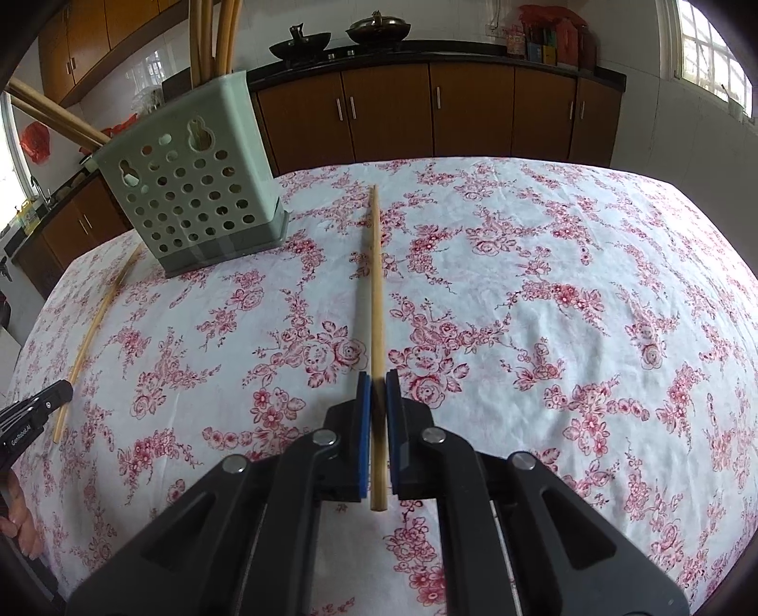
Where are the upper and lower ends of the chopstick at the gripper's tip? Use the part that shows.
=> (x=375, y=185) and (x=380, y=511)
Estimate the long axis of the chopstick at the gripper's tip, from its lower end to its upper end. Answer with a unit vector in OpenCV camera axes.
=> [-0.02, -0.73, 0.68]
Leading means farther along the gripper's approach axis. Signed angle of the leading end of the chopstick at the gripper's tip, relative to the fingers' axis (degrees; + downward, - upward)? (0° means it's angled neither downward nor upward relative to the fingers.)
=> -32
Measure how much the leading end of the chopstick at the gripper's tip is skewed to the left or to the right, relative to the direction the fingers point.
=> Left by 1 degree.
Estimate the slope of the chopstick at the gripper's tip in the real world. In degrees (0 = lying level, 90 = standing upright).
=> 2 degrees.
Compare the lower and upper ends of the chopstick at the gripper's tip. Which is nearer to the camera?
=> Lower.
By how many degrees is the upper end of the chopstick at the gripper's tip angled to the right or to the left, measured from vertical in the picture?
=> Left by 1 degree.
